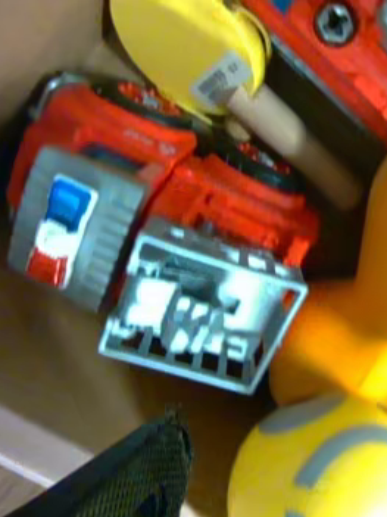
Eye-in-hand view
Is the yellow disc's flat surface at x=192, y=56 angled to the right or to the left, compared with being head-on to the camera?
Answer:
Left.
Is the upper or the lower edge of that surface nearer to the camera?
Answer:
Upper.
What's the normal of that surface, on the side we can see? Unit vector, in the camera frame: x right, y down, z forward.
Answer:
x=-0.42, y=0.73, z=-0.54
